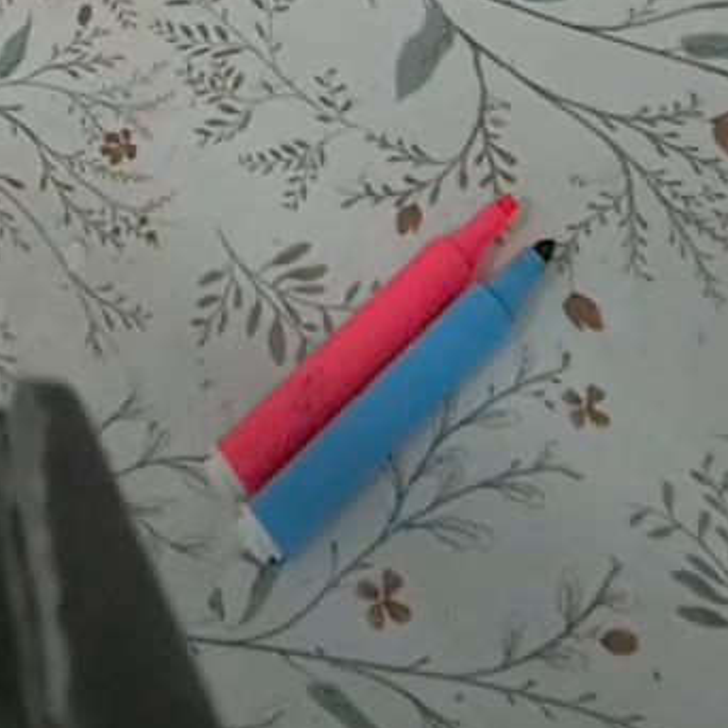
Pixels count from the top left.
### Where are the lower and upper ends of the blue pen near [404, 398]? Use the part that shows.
[249, 553] and [556, 245]

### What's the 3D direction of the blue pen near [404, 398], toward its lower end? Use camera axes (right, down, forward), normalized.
(-0.73, 0.66, -0.18)

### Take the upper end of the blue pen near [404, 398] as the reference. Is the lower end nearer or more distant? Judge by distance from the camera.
nearer

